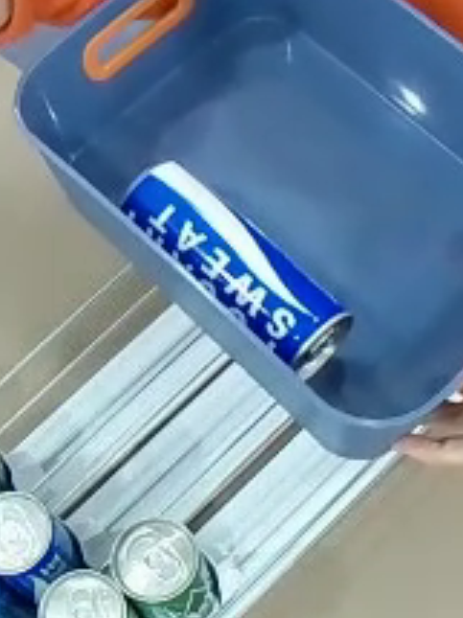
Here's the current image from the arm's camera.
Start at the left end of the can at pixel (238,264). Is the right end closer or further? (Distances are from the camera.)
closer
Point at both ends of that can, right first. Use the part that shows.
(336,352) and (139,178)
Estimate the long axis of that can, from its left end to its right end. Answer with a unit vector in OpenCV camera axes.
(0.70, 0.64, -0.32)
